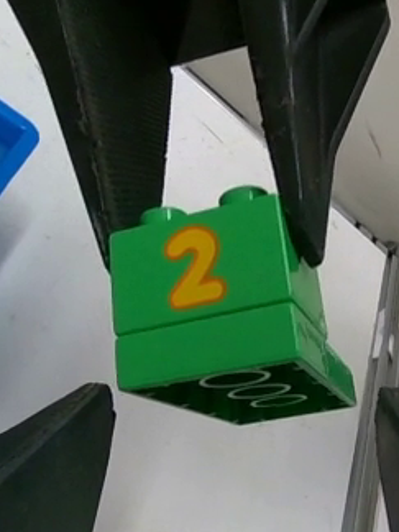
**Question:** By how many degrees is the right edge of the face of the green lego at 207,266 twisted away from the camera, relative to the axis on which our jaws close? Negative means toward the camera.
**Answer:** -15

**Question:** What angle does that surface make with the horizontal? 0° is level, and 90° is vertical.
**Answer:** 58°.

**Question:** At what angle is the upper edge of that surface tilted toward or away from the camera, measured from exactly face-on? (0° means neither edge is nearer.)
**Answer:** 19° away from the camera.

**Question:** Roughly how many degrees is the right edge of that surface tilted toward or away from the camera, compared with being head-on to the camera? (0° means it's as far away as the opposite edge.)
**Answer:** 21° toward the camera.

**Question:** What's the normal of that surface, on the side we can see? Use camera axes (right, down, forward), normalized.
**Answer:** [-0.35, -0.30, -0.89]

